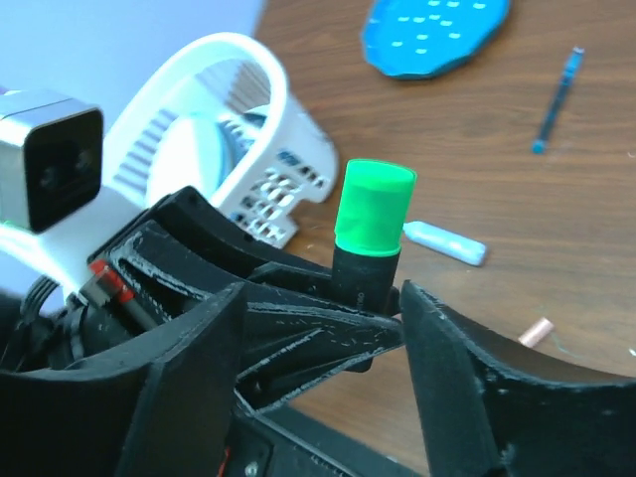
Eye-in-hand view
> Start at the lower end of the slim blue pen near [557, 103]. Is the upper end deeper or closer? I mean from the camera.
deeper
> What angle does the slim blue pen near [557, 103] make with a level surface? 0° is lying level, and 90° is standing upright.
0°
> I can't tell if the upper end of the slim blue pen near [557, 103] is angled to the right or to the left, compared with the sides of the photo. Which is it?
to the right
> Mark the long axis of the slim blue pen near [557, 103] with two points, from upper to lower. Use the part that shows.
[580, 47] and [536, 153]
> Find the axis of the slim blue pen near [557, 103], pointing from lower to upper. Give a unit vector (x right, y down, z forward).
x=0.42, y=-0.91, z=0.07
